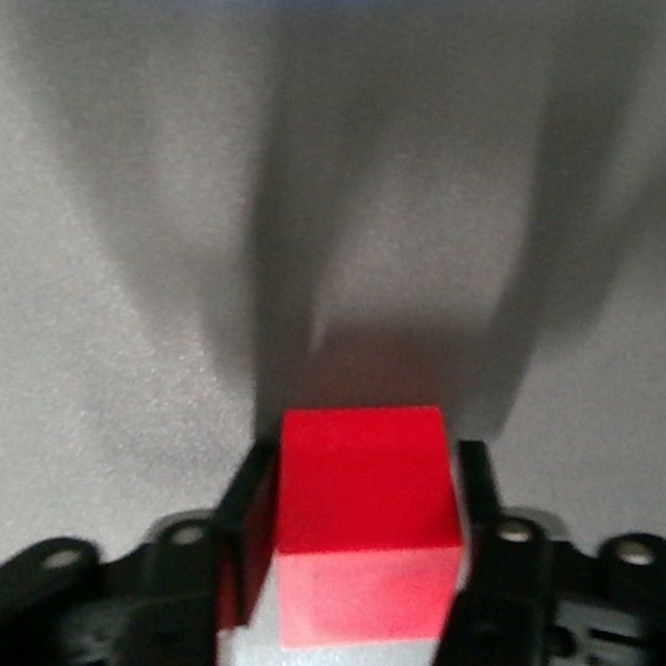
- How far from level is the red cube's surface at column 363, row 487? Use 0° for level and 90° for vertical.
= 88°.
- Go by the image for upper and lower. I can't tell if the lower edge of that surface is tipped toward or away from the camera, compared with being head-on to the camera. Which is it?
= Toward.
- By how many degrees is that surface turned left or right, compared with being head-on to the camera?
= Right by 2°.
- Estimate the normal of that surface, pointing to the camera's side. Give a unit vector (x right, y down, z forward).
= x=0.01, y=-0.73, z=-0.69
